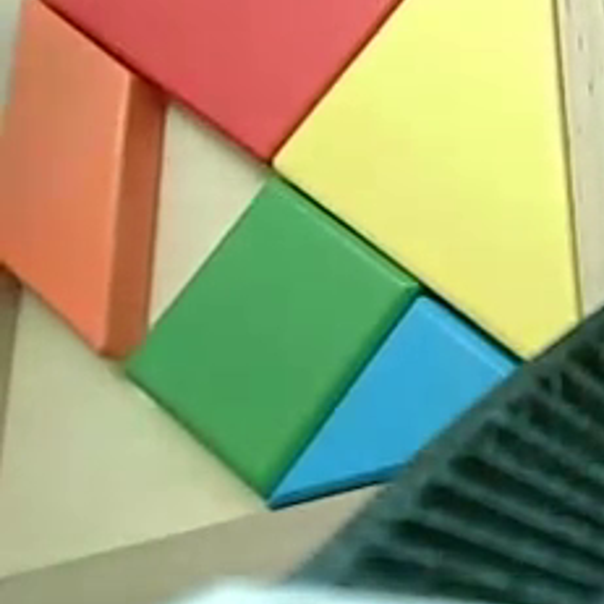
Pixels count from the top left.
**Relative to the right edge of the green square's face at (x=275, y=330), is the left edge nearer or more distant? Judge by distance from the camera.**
more distant

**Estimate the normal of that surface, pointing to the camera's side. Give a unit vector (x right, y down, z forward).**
x=-0.59, y=-0.22, z=-0.78

